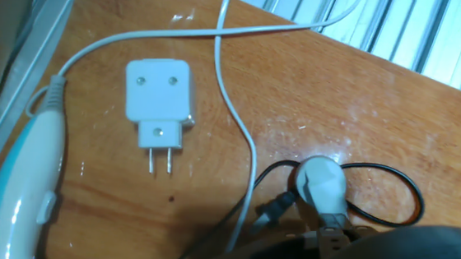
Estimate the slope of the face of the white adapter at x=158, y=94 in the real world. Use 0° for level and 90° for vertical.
3 deg
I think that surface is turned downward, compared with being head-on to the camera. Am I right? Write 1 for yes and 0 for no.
0
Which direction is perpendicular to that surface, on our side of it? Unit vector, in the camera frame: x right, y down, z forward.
(-0.07, -0.14, -0.99)
